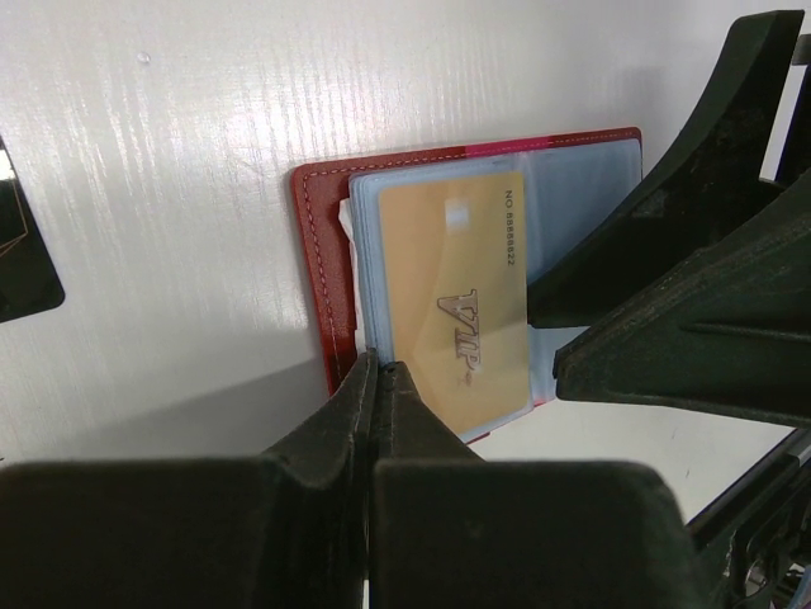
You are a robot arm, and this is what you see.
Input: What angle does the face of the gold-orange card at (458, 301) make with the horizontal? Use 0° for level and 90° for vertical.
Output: 3°
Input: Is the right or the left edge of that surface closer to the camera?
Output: left
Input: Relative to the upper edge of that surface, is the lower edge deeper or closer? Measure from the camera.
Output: deeper
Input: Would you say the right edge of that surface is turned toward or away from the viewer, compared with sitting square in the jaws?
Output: away
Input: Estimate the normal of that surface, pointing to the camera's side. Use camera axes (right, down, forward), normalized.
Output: x=0.50, y=0.15, z=-0.85
